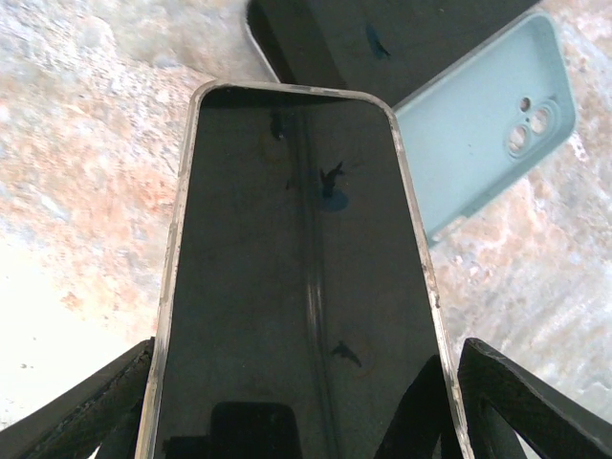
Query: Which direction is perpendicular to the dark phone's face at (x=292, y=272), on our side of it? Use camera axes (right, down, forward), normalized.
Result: [0.20, -0.26, -0.95]
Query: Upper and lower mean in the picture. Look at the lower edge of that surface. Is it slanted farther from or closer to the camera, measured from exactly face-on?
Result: Closer
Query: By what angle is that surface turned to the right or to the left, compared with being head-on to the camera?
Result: 10° right
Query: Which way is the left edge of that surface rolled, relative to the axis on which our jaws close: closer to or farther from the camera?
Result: Closer
